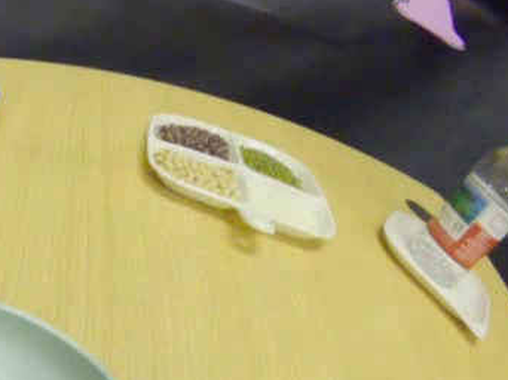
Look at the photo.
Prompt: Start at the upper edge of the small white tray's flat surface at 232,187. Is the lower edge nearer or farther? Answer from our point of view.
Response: nearer

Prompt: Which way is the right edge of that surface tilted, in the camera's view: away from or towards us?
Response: away

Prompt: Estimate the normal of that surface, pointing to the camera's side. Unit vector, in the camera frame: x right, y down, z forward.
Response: x=0.42, y=-0.79, z=-0.44

